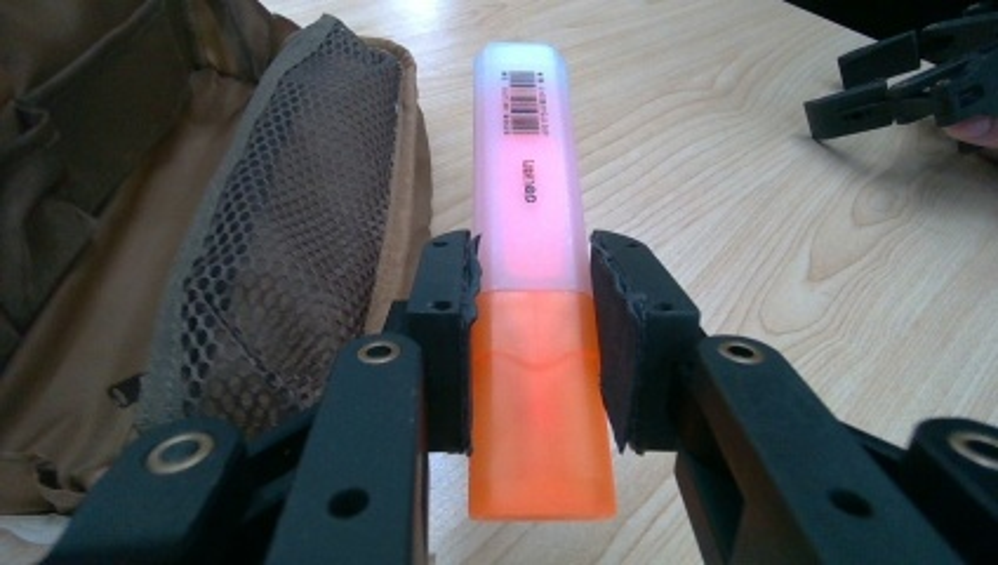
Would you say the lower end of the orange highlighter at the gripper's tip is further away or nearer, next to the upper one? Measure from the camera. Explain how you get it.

Ends: lower (543, 520); upper (523, 41)
Axis, upper to lower (right, down, forward): x=0.01, y=0.92, z=-0.39
Result: Nearer

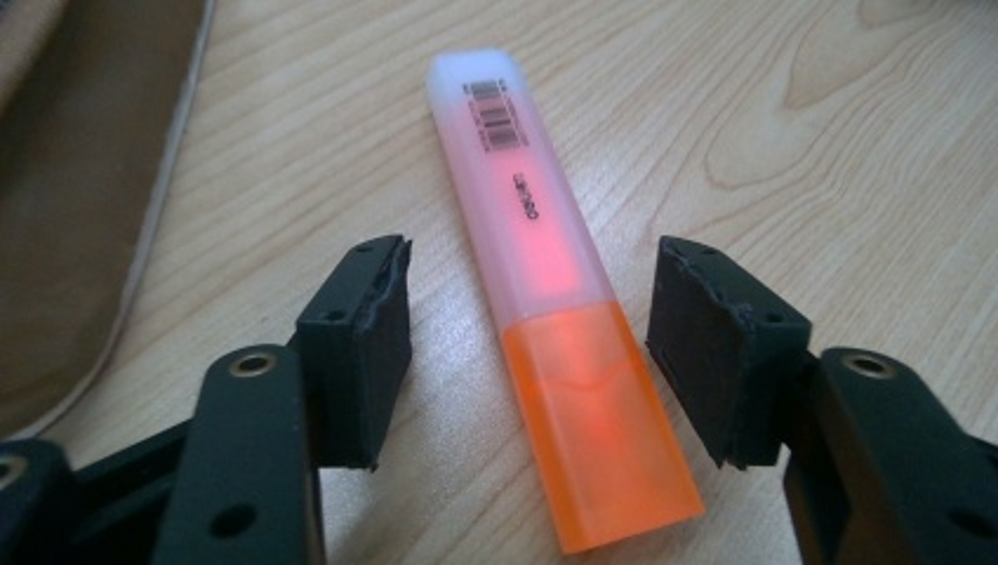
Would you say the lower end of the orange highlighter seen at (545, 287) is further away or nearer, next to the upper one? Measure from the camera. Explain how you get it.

Ends: lower (638, 534); upper (455, 48)
Axis, upper to lower (right, down, forward): x=0.28, y=0.85, z=-0.46
Result: Nearer

